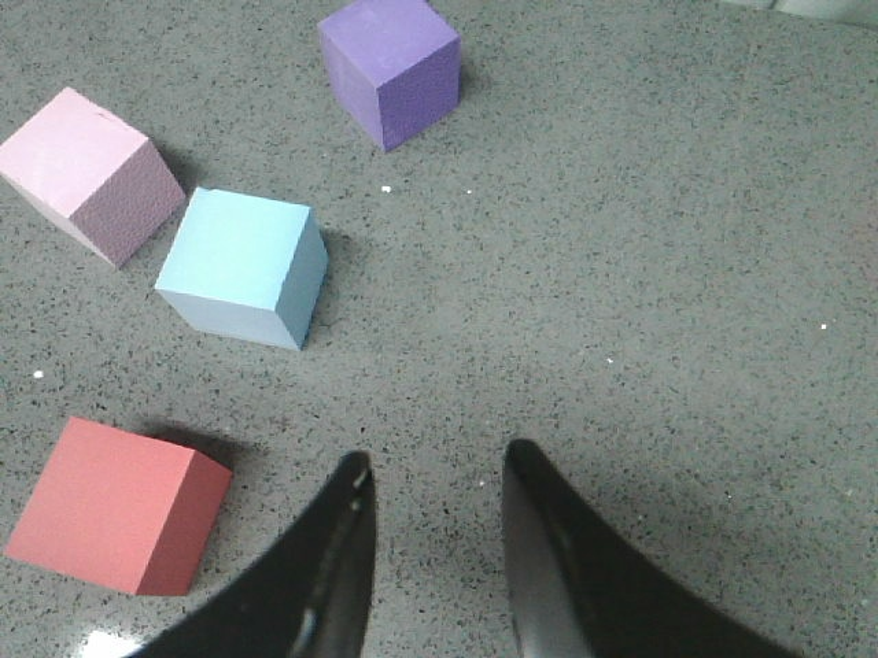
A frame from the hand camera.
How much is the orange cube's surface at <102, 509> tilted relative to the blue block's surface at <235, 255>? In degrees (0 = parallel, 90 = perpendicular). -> 1 degree
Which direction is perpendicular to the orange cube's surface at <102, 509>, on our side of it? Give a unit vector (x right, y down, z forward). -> [-0.01, -0.36, -0.93]
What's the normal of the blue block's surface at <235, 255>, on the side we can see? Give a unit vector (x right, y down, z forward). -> [0.00, -0.36, -0.93]
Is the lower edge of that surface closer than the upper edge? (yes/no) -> Yes
